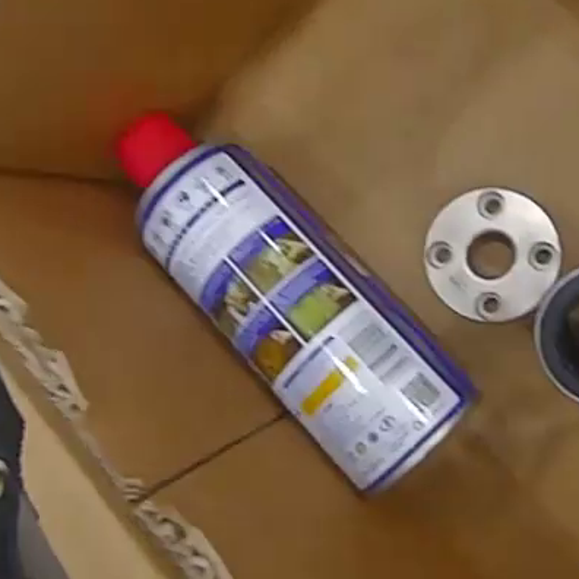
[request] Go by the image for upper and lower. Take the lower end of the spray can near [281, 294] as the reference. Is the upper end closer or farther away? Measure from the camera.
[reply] Farther away
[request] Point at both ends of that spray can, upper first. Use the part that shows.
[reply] [132, 127] and [425, 456]
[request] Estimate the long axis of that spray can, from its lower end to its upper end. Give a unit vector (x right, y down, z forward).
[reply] (-0.64, -0.72, 0.27)
